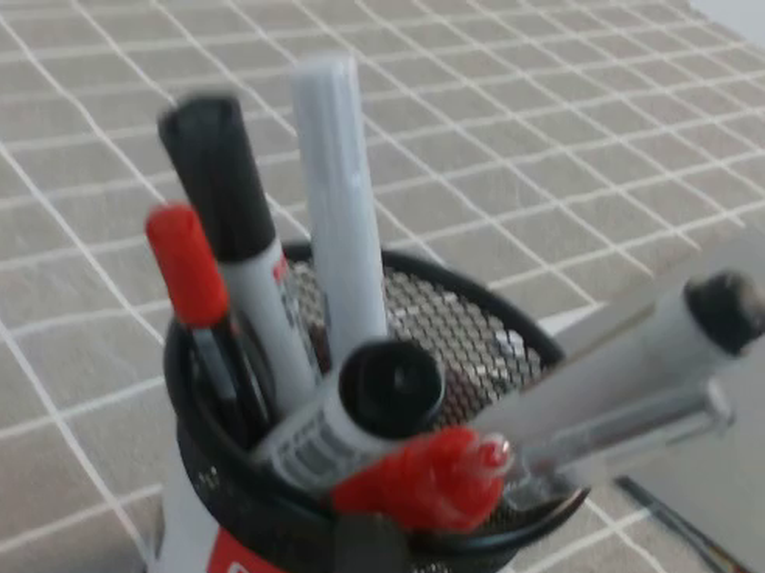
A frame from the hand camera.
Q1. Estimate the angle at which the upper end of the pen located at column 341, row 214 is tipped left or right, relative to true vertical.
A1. left by 24°

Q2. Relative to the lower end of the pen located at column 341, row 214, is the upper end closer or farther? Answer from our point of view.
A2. closer

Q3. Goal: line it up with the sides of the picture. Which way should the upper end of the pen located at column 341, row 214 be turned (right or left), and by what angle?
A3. turn it right by 8°

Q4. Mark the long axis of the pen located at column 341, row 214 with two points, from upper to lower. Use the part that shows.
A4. column 318, row 56 and column 363, row 362

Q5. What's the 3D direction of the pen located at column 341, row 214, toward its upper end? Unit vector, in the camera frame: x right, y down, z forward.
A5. [-0.12, -0.91, -0.40]

